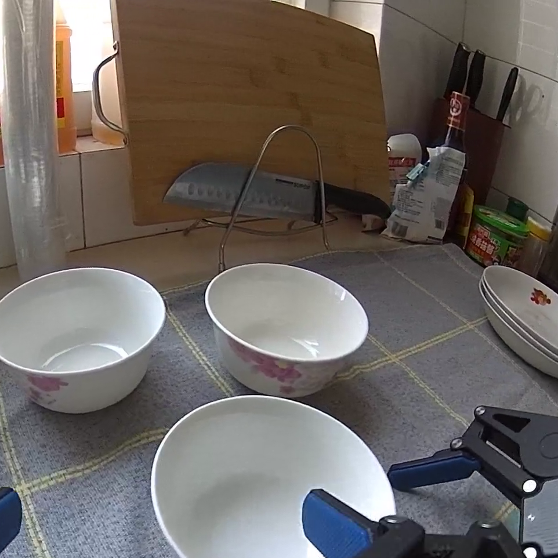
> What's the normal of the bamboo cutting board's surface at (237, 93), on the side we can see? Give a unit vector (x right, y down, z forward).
(0.63, 0.15, -0.76)
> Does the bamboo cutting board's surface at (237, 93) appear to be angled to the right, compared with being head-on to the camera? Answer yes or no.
Yes
